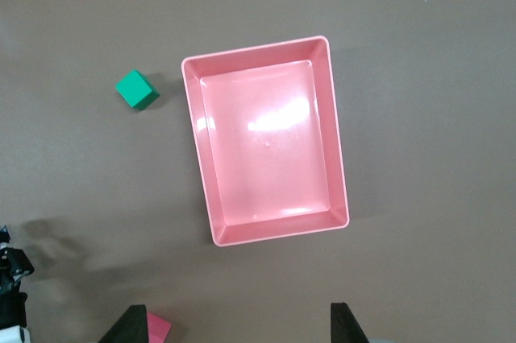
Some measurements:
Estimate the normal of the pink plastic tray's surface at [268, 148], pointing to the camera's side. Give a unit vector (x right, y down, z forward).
[-0.01, 0.09, -1.00]
